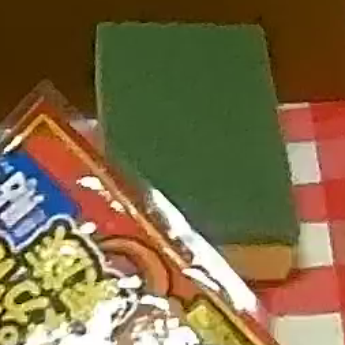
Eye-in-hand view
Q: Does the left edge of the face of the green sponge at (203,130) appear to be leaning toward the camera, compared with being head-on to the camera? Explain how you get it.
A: Normal (right, down, forward): [0.11, -0.62, -0.78]
Result: Yes.
